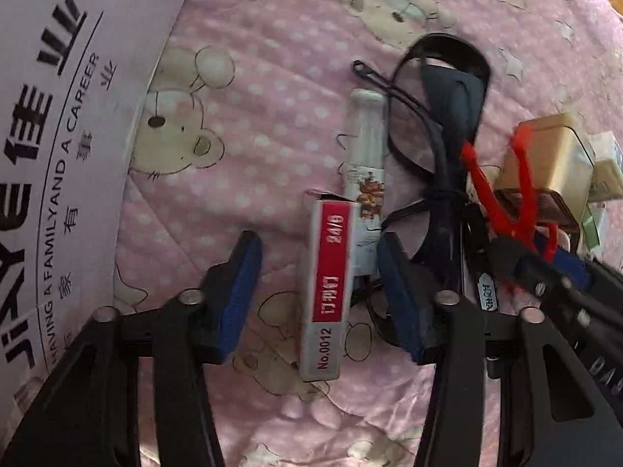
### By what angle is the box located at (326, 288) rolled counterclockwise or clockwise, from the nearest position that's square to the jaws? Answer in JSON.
{"direction": "CW", "degrees": 4}

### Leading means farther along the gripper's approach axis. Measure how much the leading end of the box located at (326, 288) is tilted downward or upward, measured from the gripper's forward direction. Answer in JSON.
{"direction": "up", "degrees": 70}

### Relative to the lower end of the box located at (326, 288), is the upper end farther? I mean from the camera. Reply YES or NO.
NO

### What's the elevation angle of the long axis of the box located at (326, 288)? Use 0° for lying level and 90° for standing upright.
0 deg.

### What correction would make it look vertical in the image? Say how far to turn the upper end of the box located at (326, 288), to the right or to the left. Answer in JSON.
{"turn": "left", "degrees": 5}

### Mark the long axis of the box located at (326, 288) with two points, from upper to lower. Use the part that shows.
(334, 192) and (317, 381)

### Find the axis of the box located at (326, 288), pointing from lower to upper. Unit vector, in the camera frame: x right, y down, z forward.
(0.08, -0.98, -0.16)

